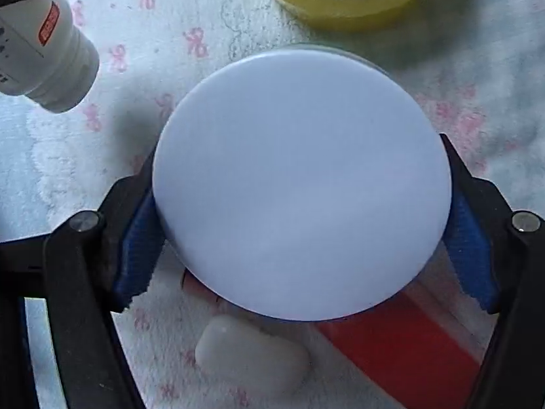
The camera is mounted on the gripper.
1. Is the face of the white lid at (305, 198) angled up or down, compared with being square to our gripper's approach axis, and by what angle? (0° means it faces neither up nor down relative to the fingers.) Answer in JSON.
{"direction": "up", "degrees": 23}
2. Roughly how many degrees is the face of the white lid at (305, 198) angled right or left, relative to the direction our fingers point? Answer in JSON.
{"direction": "left", "degrees": 3}
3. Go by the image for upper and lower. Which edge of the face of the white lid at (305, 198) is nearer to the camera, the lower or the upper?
Upper
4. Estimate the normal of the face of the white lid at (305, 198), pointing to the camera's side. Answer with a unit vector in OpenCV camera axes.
[-0.12, 0.27, -0.96]
